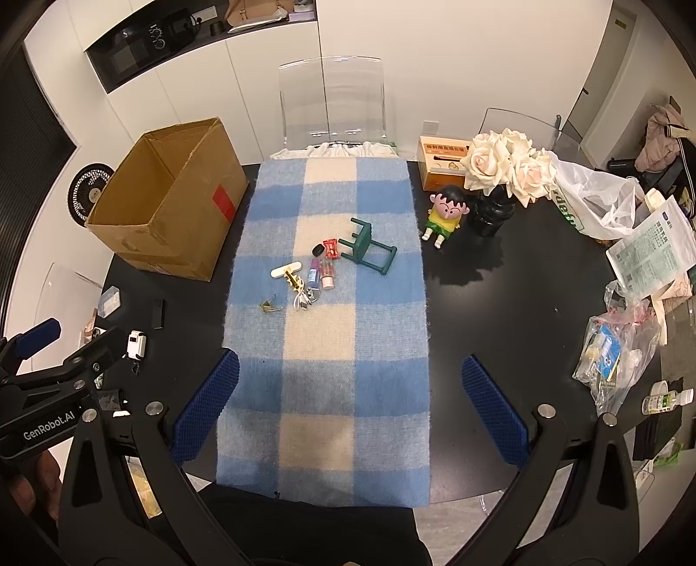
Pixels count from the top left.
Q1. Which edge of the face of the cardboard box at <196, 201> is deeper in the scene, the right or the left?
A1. Right.

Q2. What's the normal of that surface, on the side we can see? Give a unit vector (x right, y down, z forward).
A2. [0.99, 0.13, -0.10]

